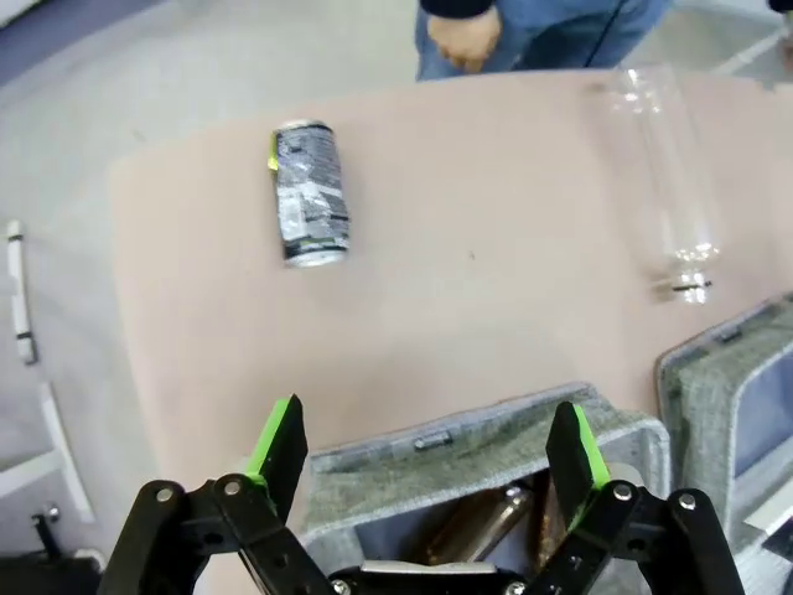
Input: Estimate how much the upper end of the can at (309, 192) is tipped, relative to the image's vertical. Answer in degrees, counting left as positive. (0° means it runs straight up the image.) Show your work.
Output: Ends: upper (299, 120); lower (320, 264)
Result: 9
